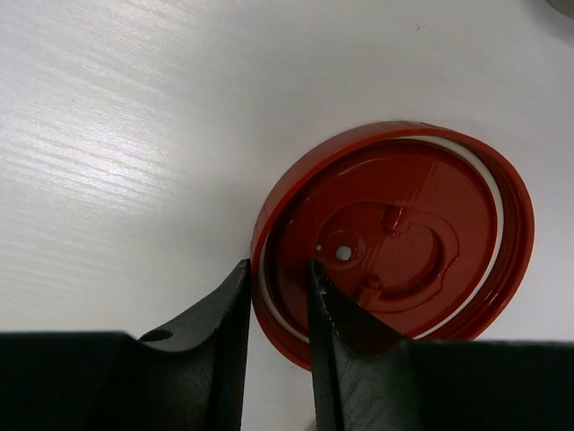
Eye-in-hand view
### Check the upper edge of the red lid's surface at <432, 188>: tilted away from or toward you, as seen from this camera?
Toward me

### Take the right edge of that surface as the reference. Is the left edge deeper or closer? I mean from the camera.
Closer

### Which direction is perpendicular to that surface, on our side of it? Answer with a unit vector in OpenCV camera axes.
(0.17, 0.39, -0.91)

